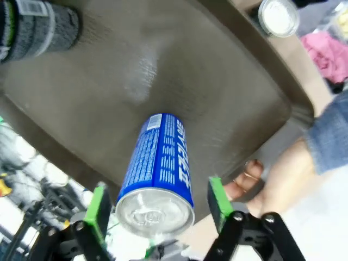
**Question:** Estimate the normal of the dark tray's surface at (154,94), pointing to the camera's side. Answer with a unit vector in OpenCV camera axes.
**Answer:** x=0.01, y=0.45, z=-0.89

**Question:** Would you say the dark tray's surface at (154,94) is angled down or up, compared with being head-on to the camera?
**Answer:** Down

